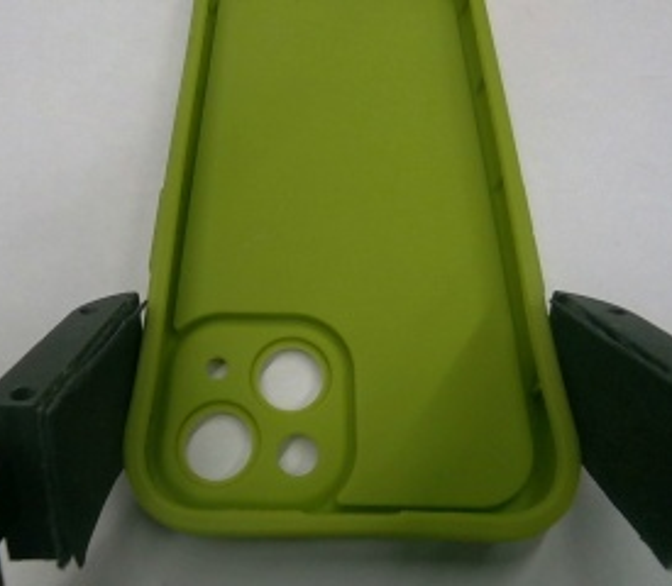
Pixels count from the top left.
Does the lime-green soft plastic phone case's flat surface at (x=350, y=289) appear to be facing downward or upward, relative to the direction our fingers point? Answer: Up.
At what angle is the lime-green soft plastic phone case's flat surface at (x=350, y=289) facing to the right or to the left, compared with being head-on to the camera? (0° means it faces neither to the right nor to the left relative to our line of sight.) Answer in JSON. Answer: {"direction": "right", "degrees": 5}
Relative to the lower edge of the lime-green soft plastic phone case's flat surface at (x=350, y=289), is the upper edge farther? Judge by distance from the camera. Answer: Yes.
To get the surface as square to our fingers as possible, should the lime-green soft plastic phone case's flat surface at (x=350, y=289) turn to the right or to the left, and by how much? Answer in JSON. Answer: {"turn": "right", "degrees": 2}
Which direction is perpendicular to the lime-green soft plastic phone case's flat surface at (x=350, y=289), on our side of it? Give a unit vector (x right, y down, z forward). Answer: x=0.06, y=-0.46, z=-0.89
